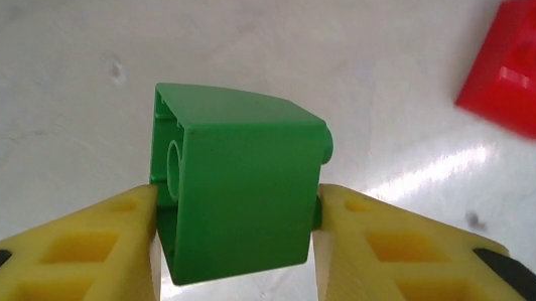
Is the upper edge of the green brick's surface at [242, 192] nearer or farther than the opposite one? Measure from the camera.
Nearer.
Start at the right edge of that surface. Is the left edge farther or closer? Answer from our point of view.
Closer.
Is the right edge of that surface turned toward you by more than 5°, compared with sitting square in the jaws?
No.
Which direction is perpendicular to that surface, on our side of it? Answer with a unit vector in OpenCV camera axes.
[0.35, 0.27, -0.89]
